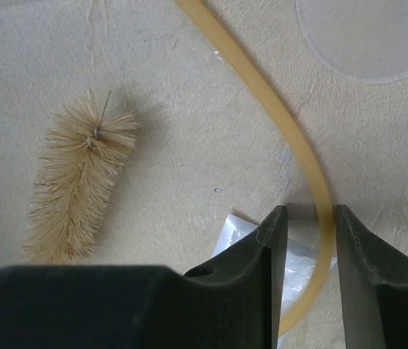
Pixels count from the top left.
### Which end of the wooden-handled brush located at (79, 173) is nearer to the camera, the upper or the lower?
The upper end.

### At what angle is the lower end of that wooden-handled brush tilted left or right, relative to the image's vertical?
20° left.

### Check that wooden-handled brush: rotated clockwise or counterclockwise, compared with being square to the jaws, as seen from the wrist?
Clockwise.

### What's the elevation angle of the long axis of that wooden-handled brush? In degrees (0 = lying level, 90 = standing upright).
2°.

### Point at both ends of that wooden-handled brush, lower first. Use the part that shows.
(47, 264) and (109, 90)

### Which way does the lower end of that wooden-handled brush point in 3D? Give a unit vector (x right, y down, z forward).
[-0.39, 0.82, 0.41]

